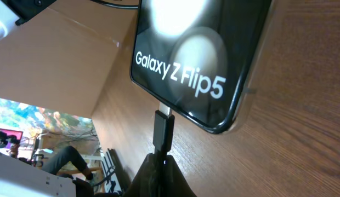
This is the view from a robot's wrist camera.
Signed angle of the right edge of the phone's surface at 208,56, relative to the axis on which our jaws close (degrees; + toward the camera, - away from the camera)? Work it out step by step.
Normal (right, down, forward): [-0.76, -0.01, -0.65]
Line between the fingertips: [1.00, 0.01, 0.03]
Result: 52

